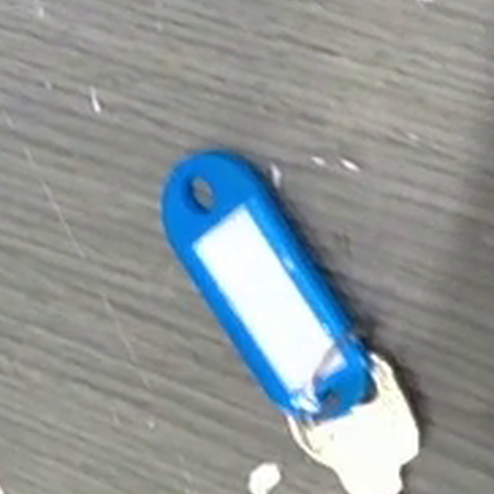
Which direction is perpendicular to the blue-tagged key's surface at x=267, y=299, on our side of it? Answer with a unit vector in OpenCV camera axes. [-0.54, 0.26, -0.80]
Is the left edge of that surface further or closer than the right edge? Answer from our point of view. Further
